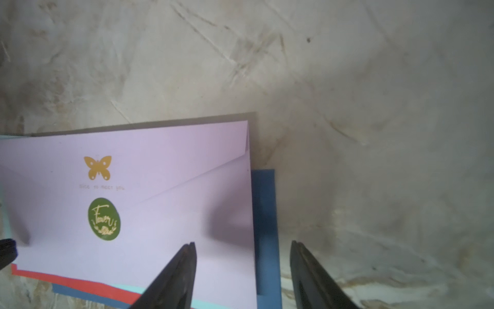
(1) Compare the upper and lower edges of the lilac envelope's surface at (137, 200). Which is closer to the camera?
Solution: Upper.
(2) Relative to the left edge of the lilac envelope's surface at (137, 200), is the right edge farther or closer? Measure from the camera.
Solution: Closer.
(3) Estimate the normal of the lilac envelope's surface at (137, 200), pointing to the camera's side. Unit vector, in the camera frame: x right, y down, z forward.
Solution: x=-0.21, y=0.15, z=-0.97
